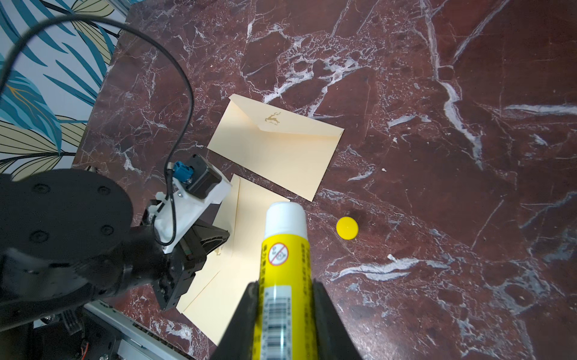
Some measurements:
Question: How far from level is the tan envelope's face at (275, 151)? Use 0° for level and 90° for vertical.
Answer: 0 degrees

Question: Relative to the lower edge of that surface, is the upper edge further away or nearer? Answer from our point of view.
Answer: Further away

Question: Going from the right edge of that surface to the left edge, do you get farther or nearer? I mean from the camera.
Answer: Farther

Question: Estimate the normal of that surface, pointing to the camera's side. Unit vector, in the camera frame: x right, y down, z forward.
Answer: x=-0.32, y=-0.22, z=-0.92

